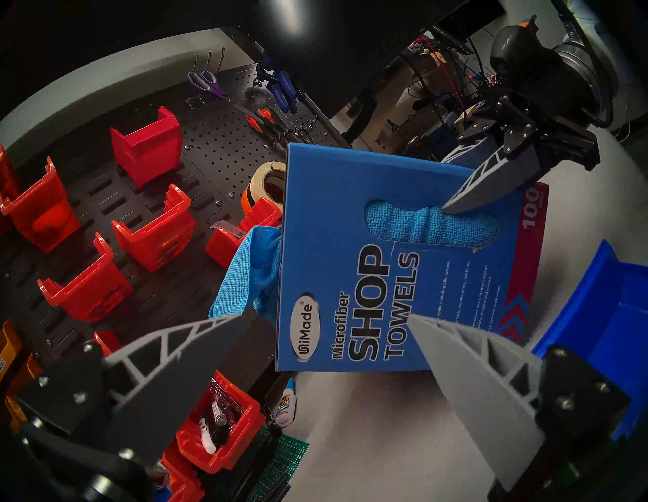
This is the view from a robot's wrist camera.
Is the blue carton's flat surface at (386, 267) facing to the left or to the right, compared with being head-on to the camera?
To the right
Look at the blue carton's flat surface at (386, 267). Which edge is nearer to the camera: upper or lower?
The upper edge
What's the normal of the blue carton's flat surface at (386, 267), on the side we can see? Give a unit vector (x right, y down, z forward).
[0.12, 0.18, -0.98]
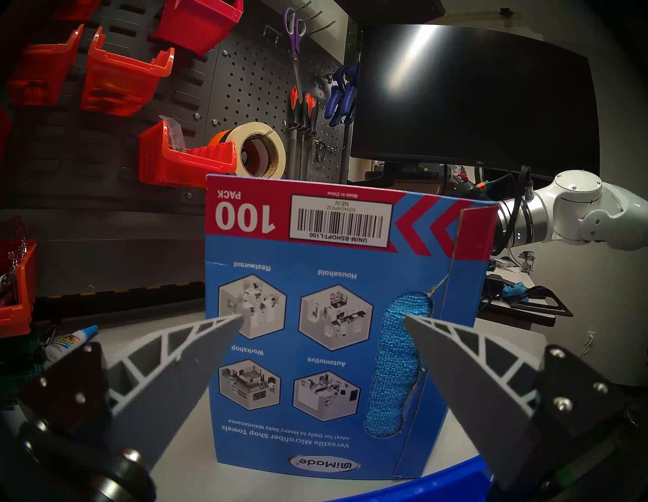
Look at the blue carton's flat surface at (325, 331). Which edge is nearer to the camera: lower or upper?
The upper edge
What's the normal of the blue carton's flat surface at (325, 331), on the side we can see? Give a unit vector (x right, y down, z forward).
[-0.04, 0.17, -0.99]
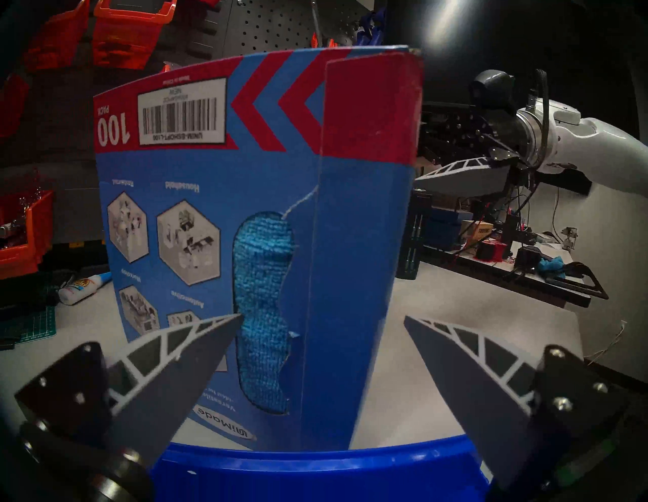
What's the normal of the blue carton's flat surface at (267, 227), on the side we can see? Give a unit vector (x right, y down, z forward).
[-0.33, 0.27, -0.90]
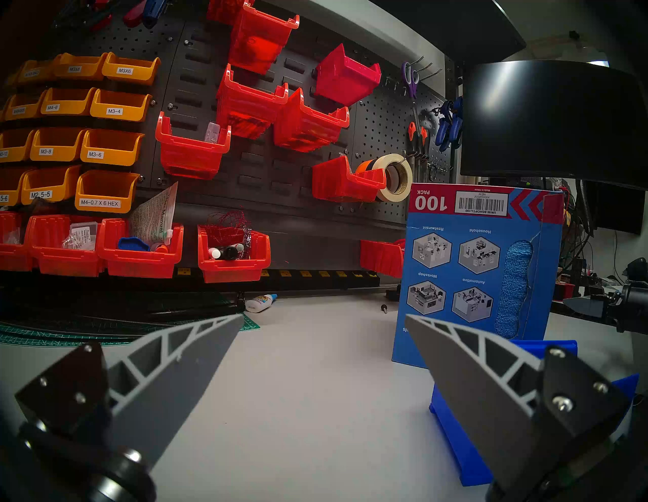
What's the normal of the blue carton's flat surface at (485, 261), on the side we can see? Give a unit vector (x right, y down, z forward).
[-0.40, 0.07, -0.92]
